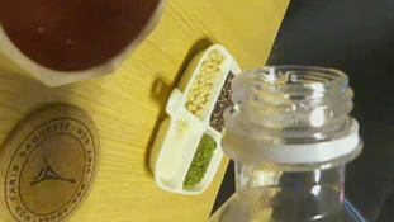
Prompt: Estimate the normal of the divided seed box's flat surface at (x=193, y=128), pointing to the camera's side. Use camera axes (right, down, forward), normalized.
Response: [0.85, 0.18, -0.50]

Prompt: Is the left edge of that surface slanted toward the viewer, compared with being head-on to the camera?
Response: Yes.

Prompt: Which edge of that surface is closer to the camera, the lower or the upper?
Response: Upper.

